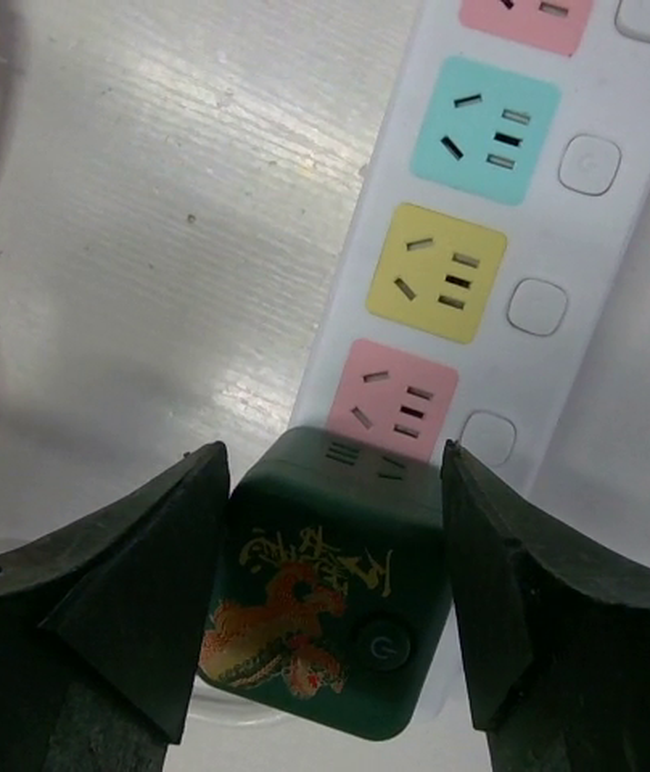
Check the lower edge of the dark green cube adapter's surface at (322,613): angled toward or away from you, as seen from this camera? Away
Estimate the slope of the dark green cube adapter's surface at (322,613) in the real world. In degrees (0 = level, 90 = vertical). 3 degrees
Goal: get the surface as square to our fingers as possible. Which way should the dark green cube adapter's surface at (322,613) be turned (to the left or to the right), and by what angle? Turn it right by 7 degrees
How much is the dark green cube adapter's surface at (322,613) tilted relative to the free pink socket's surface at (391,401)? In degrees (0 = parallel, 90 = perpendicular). 2 degrees
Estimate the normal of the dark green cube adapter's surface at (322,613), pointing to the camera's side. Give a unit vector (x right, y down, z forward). [-0.15, 0.14, -0.98]
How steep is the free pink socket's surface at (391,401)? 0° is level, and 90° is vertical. 1 degree
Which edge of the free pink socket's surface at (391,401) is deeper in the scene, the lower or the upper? Lower
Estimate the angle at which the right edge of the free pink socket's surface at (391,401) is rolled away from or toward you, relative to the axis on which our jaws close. Toward by 6 degrees
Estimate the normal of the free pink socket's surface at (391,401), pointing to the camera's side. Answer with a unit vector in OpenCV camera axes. [-0.16, 0.17, -0.97]
